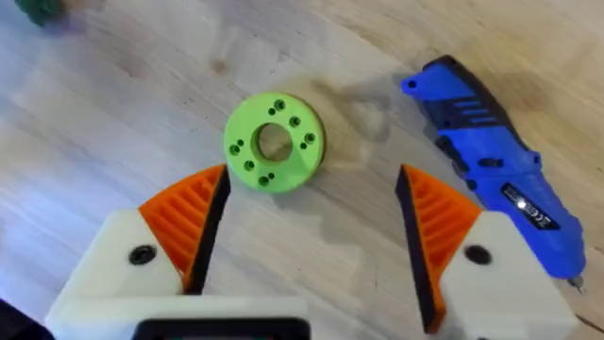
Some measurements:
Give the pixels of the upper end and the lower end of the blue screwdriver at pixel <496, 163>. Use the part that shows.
<422, 65> and <588, 283>

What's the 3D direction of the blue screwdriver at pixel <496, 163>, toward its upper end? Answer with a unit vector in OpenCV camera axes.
(-0.57, -0.82, 0.10)

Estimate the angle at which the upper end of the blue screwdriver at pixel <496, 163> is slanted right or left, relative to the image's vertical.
37 deg left

